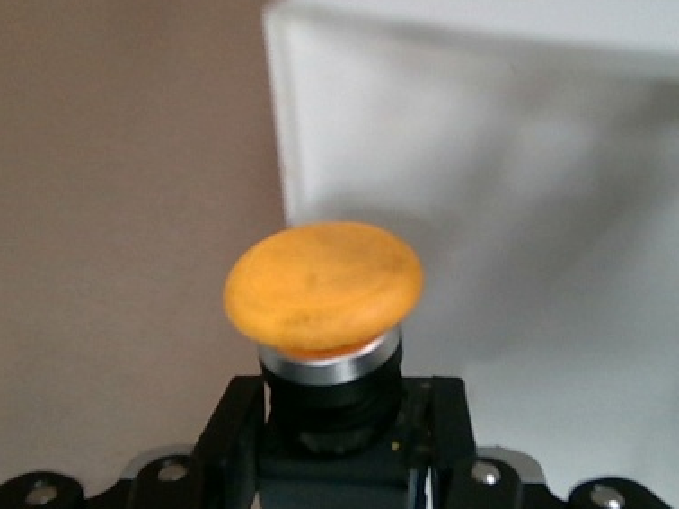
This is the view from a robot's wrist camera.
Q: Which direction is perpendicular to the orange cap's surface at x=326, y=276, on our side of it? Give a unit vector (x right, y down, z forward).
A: [-0.08, -0.79, -0.61]
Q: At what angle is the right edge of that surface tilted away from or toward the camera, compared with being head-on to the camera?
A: toward by 9 deg
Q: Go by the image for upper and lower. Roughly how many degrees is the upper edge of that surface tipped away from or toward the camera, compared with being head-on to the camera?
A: away by 51 deg
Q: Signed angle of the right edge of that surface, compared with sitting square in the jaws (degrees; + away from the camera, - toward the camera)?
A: -2
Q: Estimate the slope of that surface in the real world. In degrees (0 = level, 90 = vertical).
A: 84 deg
